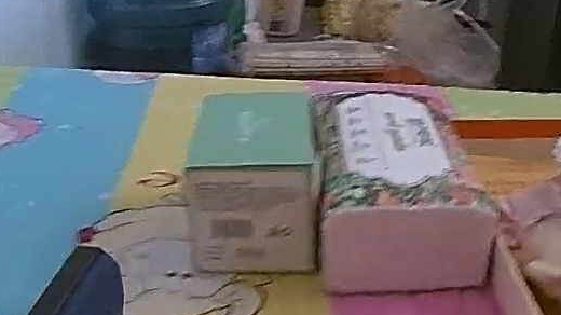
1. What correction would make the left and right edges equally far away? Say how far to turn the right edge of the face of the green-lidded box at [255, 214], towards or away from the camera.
Turn it away from the camera by 4°
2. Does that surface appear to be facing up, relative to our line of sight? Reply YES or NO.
NO
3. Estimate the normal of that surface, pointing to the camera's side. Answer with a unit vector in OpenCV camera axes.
[-0.03, 0.44, -0.90]
